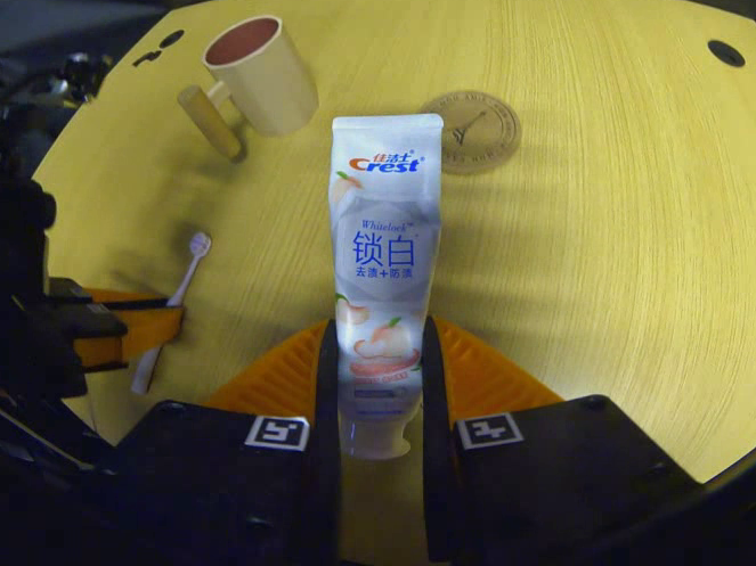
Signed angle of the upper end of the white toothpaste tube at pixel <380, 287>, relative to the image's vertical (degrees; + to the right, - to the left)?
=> 1
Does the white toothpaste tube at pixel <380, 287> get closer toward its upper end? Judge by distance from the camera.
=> yep
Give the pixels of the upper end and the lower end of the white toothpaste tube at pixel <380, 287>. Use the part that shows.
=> <382, 113> and <377, 458>
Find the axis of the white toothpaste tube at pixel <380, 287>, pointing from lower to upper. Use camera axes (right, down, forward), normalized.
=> [0.01, -0.96, -0.30]
